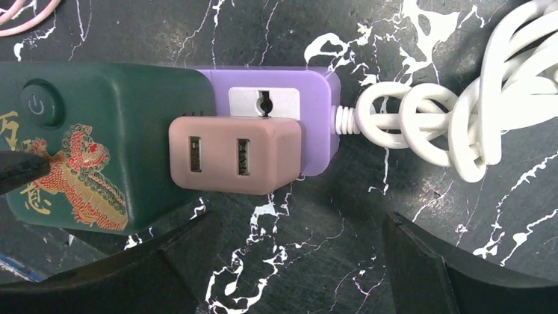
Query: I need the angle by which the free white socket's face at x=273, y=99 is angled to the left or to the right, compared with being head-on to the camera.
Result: left by 18 degrees
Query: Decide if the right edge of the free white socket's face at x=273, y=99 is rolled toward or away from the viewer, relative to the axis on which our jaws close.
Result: toward
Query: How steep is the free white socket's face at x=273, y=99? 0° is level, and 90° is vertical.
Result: 1 degree
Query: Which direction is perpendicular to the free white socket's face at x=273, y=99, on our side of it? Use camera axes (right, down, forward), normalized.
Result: x=-0.29, y=0.28, z=-0.92
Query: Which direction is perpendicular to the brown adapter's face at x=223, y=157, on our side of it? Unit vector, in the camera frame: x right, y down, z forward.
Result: x=-0.29, y=0.14, z=-0.94
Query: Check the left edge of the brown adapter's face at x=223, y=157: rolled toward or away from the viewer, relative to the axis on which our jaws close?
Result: away
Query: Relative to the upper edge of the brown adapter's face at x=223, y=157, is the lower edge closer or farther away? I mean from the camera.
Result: farther away
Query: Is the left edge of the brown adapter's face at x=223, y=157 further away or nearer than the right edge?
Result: further away
